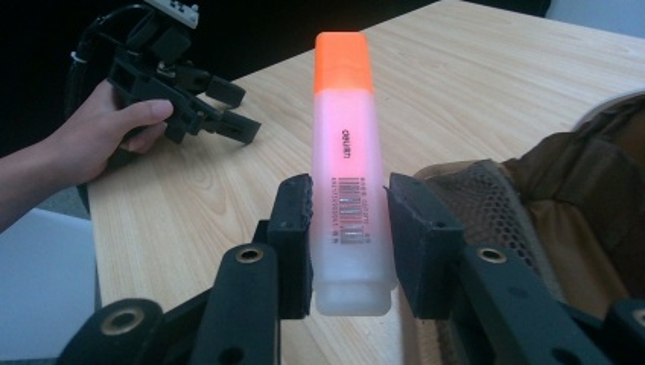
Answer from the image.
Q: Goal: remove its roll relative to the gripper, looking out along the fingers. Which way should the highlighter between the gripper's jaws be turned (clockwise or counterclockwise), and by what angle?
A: 0°
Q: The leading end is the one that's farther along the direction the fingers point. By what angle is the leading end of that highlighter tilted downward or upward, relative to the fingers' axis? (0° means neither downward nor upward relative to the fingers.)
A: 46° upward
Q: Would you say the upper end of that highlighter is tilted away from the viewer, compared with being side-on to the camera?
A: Yes
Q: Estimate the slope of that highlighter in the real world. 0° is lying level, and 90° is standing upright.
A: 20°
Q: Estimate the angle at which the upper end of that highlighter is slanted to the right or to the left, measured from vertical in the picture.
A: 3° to the left
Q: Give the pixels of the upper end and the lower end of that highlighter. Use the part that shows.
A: <342, 31> and <354, 316>
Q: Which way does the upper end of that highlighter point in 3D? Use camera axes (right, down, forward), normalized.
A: (0.00, -0.90, 0.44)
